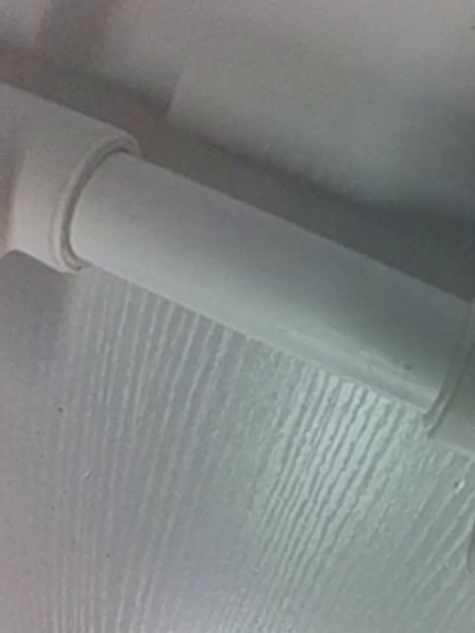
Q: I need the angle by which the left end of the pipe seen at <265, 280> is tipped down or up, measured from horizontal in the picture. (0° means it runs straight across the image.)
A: up by 25°
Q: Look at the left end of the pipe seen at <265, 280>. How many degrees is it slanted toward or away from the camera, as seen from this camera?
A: away by 15°
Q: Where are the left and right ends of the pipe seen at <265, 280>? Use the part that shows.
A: <80, 195> and <451, 366>
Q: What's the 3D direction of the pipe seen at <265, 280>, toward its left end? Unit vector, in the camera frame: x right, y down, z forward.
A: [-0.88, -0.41, 0.25]
